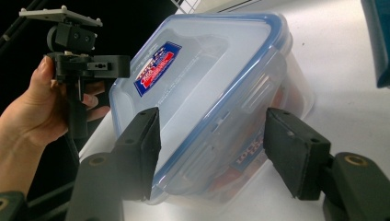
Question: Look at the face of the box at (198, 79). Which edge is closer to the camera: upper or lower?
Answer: the lower edge

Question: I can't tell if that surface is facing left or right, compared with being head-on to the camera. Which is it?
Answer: left

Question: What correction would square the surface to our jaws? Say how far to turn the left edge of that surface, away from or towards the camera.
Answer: turn it towards the camera by 41 degrees

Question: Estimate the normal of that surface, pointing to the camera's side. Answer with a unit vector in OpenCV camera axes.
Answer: (-0.65, -0.49, -0.58)

